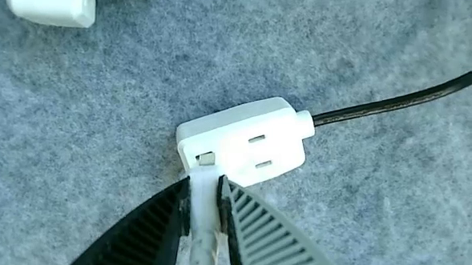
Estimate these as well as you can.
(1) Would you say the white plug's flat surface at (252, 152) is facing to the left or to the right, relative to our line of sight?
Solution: right
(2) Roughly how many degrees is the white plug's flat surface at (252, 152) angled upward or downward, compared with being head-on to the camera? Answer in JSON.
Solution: {"direction": "down", "degrees": 23}
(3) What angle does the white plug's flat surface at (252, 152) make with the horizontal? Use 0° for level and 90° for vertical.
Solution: 0°
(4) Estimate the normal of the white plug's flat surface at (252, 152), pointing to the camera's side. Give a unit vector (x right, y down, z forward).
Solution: [0.17, 0.33, -0.93]
